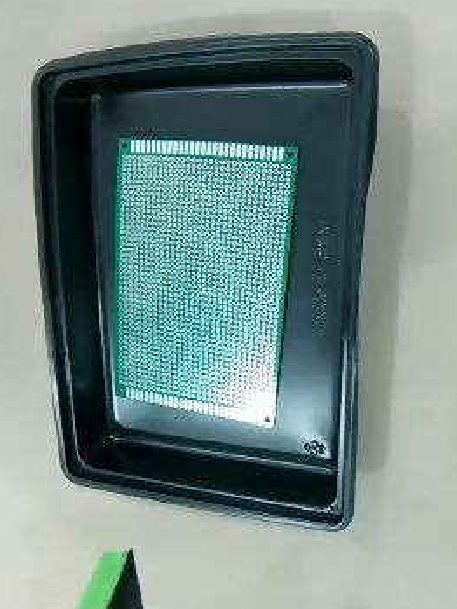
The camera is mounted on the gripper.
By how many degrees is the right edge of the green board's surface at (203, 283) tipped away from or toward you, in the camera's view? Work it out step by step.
Normal (right, down, forward): [-0.35, 0.20, -0.91]
Result: 23 deg toward me
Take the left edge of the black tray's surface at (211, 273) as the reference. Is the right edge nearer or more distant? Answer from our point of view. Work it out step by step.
Normal (right, down, forward): [-0.35, 0.21, -0.92]
Result: nearer
